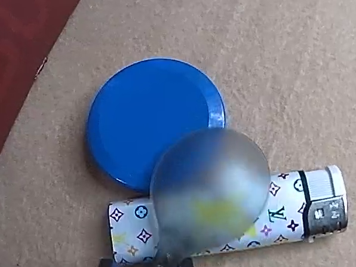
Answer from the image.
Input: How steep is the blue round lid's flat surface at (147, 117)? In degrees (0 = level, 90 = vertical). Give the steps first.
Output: Normal (right, down, forward): (-0.15, -0.26, -0.95)
Up: (-0.14, -0.31, -0.94)
Result: 3 degrees.
